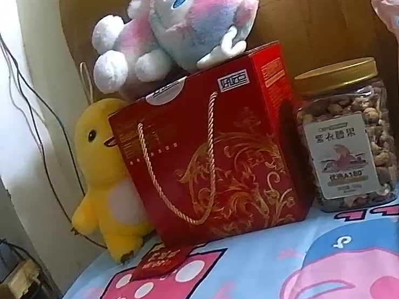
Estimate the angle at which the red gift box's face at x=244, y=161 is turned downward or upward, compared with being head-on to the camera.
23 deg downward

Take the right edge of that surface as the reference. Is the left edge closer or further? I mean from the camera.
Further

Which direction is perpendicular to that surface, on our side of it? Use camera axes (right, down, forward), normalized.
x=-0.40, y=0.35, z=-0.85

